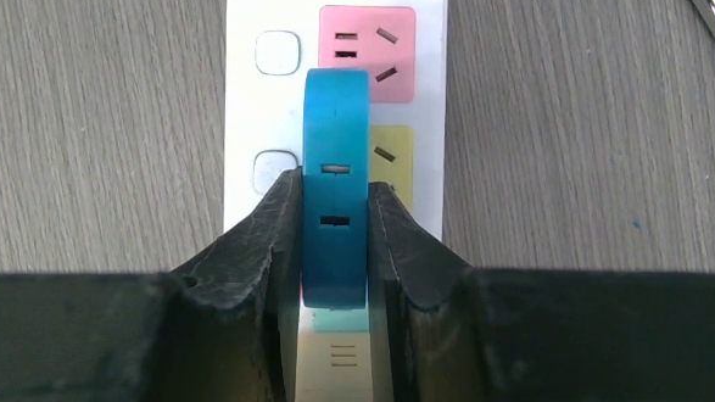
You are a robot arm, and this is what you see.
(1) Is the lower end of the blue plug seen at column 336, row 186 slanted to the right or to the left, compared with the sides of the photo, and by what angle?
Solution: left by 1 degree
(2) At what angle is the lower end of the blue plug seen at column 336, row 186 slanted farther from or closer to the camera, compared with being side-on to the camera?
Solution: farther by 4 degrees
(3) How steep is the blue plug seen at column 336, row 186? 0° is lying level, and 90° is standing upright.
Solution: 4 degrees
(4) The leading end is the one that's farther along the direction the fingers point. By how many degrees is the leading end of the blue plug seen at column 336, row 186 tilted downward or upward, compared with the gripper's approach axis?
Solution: up by 37 degrees
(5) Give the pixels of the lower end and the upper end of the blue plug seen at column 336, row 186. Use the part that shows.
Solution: column 334, row 308 and column 337, row 68
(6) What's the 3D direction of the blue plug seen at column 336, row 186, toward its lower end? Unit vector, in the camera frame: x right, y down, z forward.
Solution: [-0.01, 1.00, 0.09]
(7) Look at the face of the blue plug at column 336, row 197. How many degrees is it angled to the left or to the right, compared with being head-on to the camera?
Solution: left by 2 degrees
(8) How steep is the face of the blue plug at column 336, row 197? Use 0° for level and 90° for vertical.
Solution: 5 degrees
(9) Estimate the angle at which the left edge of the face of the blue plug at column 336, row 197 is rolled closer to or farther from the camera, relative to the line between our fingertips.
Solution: farther by 1 degree
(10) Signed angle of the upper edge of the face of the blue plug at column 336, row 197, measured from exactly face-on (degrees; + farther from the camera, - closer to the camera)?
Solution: -5
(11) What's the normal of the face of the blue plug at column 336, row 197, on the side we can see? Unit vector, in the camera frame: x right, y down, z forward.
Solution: [0.01, 0.09, -1.00]
